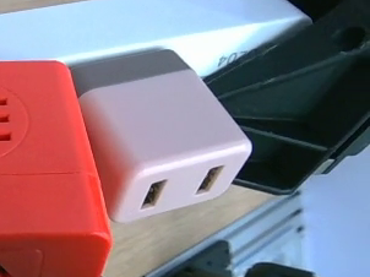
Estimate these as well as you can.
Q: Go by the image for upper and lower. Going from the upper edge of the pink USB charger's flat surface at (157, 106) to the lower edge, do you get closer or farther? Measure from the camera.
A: Closer.
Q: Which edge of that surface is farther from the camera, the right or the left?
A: The right edge.
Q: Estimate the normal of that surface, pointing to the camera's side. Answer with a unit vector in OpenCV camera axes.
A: (0.28, -0.68, -0.67)
